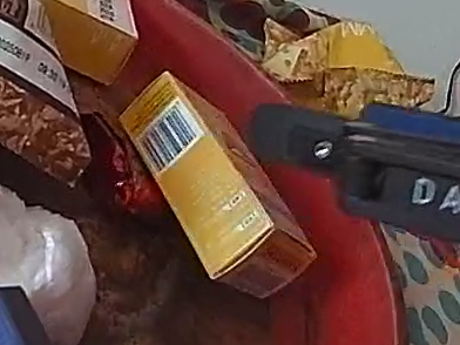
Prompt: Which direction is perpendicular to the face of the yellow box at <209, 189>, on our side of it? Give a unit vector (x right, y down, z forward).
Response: (-0.41, -0.23, -0.88)

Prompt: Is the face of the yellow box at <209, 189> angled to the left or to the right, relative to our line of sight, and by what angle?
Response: 26° left.

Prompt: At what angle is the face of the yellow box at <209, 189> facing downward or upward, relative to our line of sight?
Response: 14° up.

